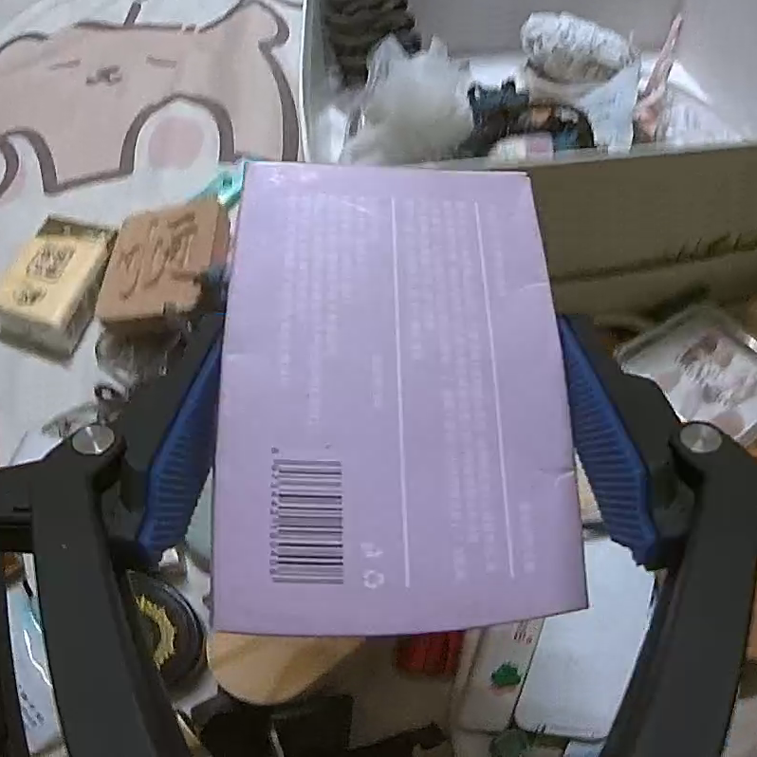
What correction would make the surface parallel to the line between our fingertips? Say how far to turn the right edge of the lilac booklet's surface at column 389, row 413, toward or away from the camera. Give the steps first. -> Normal (right, down, forward): [0.09, -0.34, -0.94]
Line between the fingertips: [1.00, 0.00, 0.00]
Result: Turn it toward the camera by 5 degrees.
